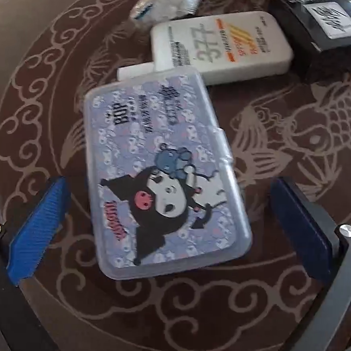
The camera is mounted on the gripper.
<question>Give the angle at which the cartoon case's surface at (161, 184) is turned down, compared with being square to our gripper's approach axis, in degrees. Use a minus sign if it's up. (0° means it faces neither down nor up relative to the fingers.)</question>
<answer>-44</answer>
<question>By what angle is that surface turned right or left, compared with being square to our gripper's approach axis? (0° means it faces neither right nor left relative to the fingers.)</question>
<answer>left by 10°</answer>
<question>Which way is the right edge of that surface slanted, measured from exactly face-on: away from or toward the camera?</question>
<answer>toward</answer>
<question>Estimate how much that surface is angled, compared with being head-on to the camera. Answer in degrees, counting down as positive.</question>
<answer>-11</answer>
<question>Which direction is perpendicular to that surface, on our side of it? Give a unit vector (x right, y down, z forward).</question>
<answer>(-0.09, -0.22, -0.97)</answer>
